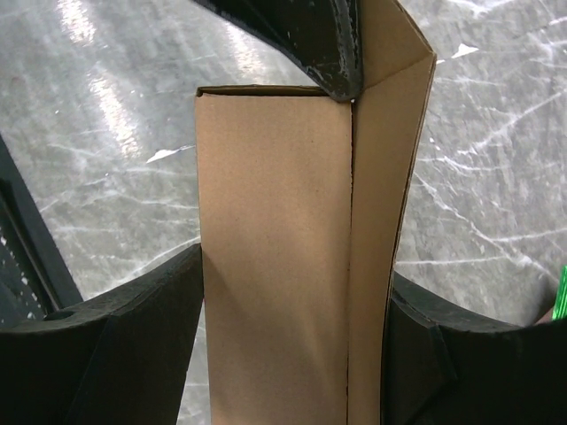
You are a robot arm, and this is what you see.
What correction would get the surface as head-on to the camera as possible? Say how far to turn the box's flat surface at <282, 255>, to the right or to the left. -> 0°
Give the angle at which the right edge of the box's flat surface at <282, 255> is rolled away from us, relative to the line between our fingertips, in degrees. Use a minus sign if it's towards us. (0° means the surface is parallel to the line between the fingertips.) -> 2
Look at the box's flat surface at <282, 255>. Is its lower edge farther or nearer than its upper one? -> farther
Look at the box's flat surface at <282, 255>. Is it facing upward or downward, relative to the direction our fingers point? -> up
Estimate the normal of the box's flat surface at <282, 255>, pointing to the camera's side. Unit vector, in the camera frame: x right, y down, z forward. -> (0.00, 0.15, -0.99)
